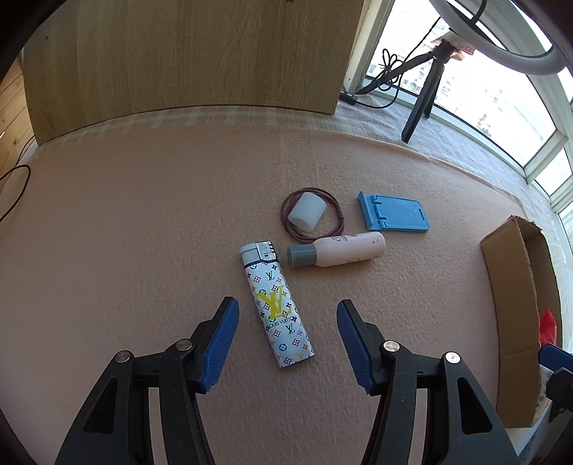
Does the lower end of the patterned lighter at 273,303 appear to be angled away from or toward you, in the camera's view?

toward

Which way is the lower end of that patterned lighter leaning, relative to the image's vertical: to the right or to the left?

right

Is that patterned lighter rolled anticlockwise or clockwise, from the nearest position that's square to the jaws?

anticlockwise

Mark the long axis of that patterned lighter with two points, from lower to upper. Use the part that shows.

297,362 and 251,243

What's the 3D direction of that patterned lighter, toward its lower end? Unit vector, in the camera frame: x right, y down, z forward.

(0.36, 0.83, -0.41)

